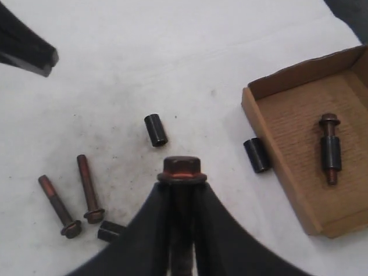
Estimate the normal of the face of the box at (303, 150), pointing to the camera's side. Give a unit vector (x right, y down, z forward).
(-0.06, -0.34, -0.94)

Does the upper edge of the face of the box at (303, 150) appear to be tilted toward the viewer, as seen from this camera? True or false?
False

